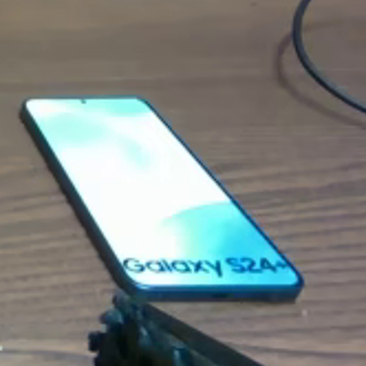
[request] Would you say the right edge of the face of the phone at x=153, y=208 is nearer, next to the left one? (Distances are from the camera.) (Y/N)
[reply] N
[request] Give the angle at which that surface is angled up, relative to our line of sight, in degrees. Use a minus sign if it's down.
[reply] 53
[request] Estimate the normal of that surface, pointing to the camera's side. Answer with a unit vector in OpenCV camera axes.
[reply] (0.27, -0.80, -0.54)
